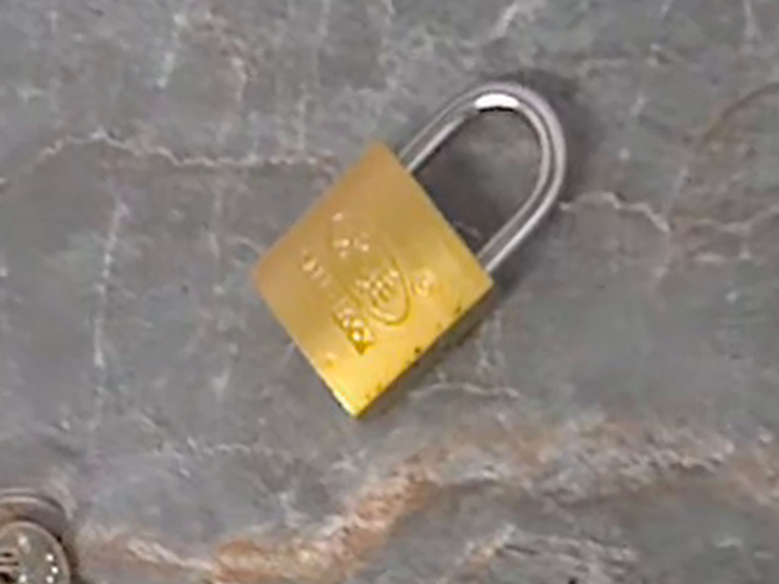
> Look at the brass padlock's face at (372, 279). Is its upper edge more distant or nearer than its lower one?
More distant.
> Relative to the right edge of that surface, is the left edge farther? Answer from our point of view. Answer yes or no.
Yes.
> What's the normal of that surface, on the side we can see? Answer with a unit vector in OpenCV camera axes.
x=-0.28, y=-0.21, z=-0.94
